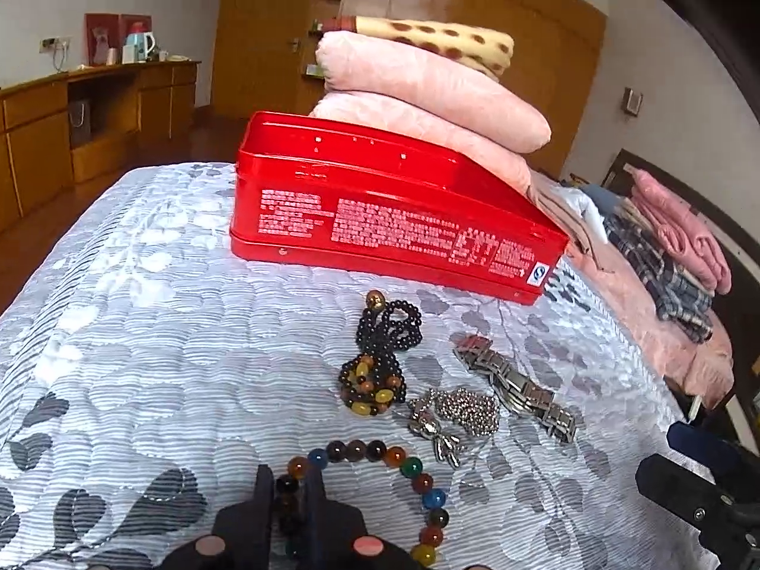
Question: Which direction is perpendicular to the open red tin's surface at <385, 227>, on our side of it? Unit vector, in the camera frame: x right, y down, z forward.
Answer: (0.21, 0.56, -0.80)

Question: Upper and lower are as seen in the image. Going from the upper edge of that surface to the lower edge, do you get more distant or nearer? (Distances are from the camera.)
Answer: more distant

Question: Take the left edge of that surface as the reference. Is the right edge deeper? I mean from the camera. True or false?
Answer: true

